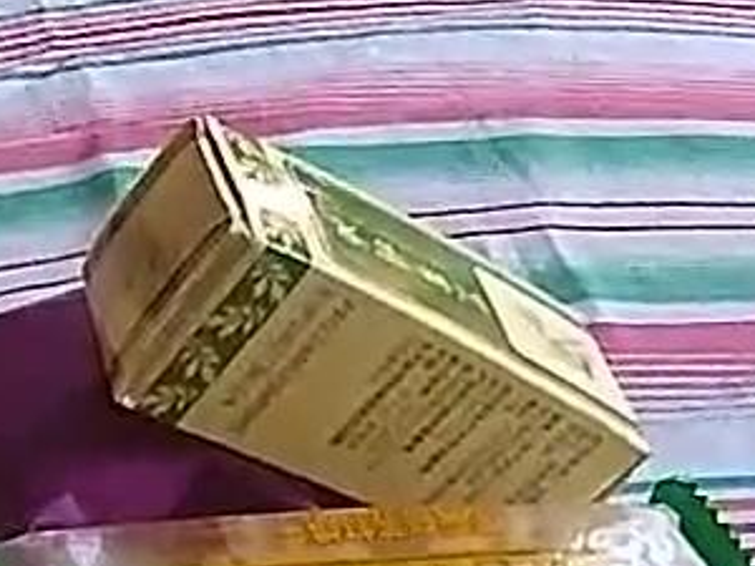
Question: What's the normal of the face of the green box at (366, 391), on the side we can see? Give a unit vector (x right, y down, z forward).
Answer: (0.24, 0.57, -0.79)

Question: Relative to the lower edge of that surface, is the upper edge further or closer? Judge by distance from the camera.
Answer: closer

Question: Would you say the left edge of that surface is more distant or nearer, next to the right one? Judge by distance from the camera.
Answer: nearer

